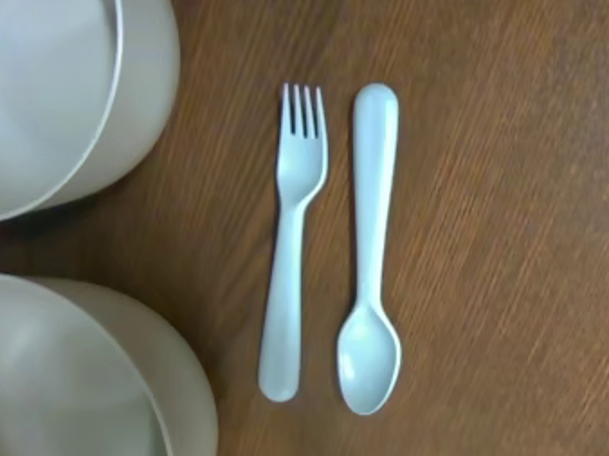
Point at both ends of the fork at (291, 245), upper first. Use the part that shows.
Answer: (310, 87) and (273, 400)
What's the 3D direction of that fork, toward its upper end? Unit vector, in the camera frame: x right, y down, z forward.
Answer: x=0.13, y=-0.99, z=-0.11
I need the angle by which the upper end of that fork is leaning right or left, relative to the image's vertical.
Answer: 7° right
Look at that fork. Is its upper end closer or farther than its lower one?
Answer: closer
